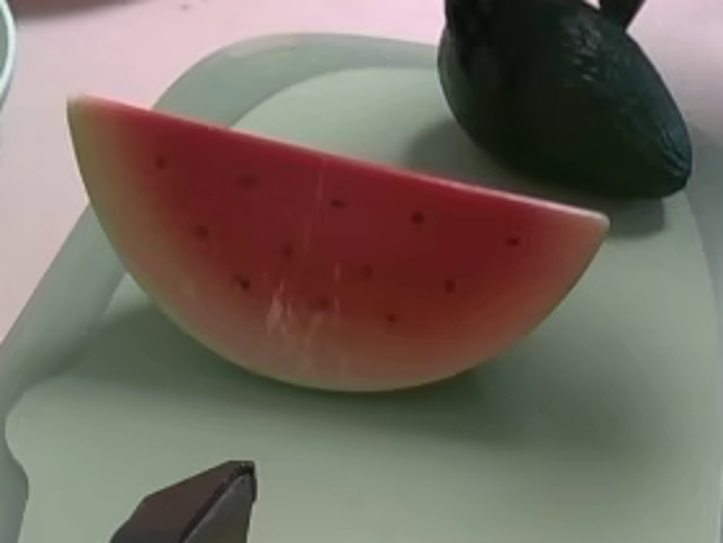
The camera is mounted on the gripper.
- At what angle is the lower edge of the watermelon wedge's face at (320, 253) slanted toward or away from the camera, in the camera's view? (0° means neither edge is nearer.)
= 20° away
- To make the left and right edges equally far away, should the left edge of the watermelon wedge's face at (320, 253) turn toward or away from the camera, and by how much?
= turn it 9° toward the camera
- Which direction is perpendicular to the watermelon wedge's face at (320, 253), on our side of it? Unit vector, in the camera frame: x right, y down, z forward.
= [-0.12, 0.36, -0.93]
